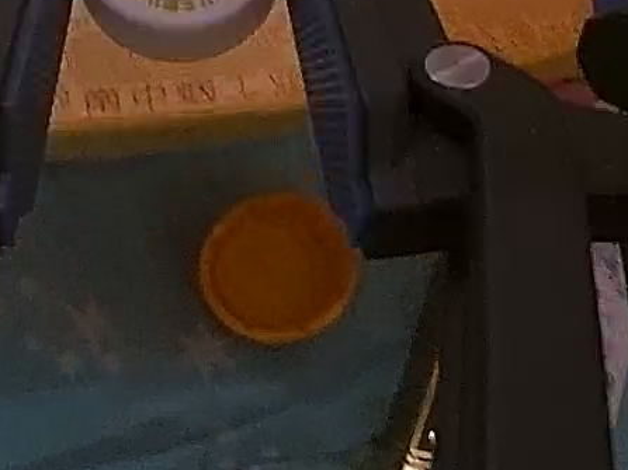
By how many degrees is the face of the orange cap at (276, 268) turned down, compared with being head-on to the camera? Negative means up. 0
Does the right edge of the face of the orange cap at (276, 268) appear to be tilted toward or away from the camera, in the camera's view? Away from the camera
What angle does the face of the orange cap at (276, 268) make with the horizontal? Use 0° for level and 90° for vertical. 6°
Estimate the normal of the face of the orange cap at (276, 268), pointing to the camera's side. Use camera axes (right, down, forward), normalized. x=0.32, y=-0.04, z=-0.95
